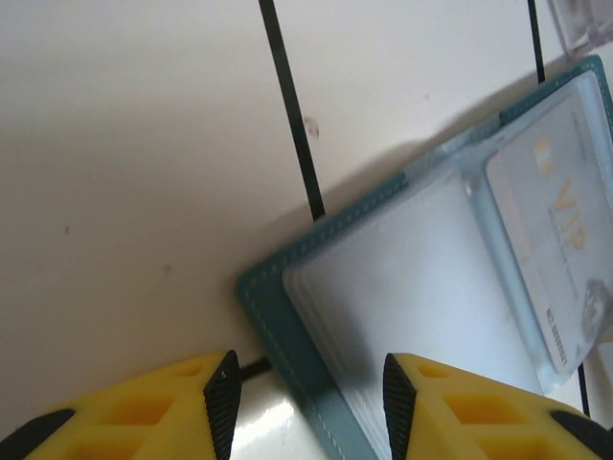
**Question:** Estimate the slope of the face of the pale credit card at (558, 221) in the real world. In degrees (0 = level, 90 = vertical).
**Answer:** 4 degrees.

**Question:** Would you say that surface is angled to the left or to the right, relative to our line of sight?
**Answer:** Right.

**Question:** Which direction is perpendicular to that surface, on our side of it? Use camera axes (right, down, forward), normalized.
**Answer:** x=0.42, y=-0.02, z=-0.91

